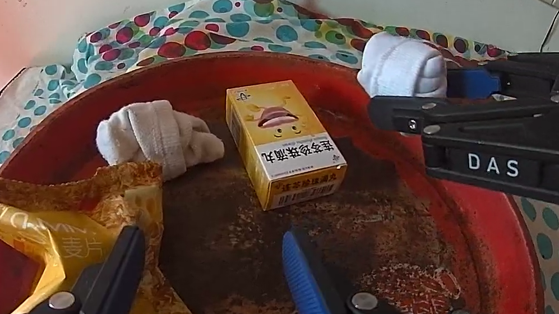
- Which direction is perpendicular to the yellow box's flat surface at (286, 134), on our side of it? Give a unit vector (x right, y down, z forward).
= [0.13, -0.67, -0.73]
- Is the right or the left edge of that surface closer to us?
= The left edge.
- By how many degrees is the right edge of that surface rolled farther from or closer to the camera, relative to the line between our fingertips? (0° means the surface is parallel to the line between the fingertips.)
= Closer to the camera by 1 deg.
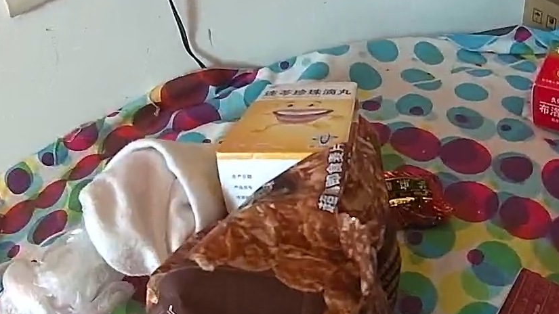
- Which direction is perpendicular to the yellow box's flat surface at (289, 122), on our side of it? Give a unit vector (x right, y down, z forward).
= [-0.12, -0.87, -0.47]
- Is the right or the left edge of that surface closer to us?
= The right edge.
